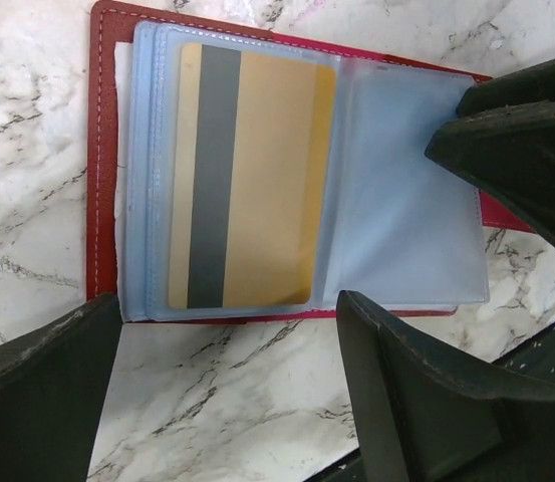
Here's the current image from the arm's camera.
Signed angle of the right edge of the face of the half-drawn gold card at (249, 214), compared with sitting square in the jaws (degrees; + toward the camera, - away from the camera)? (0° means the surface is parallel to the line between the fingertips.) -17
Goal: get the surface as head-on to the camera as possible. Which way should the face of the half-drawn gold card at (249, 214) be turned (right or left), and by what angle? turn it left by 17°
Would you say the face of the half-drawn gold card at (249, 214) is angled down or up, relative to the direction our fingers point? up
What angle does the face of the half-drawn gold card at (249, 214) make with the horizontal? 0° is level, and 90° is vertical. 5°
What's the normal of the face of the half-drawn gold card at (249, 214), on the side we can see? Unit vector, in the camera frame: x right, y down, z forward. [0.35, 0.15, -0.92]
